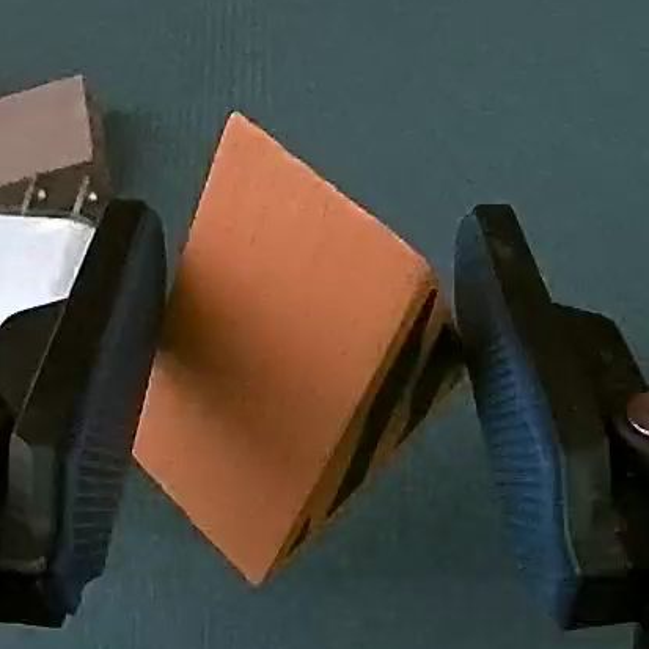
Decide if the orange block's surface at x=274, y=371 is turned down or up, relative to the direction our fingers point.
Up.
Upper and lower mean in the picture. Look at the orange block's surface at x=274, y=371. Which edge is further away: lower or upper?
The lower edge.
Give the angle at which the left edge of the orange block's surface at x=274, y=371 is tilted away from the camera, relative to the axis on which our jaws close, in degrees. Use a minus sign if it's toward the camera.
37
